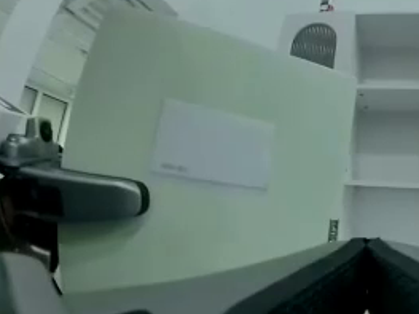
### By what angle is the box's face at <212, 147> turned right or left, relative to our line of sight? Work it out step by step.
Normal (right, down, forward): [-0.02, 0.02, -1.00]
Result: left by 1 degree

